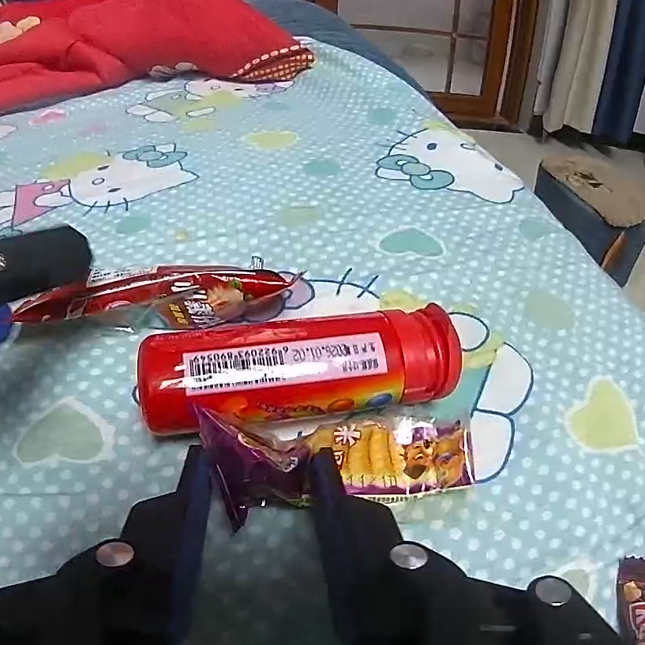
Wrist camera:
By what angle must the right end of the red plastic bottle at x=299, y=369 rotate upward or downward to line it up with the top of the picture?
turn it 6° down
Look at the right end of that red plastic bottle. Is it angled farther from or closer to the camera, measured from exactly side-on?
farther
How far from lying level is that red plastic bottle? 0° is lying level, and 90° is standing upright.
1°
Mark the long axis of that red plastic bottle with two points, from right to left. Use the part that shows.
x=461, y=351 and x=137, y=384
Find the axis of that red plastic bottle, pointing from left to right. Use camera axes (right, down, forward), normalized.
[0.97, -0.08, 0.22]
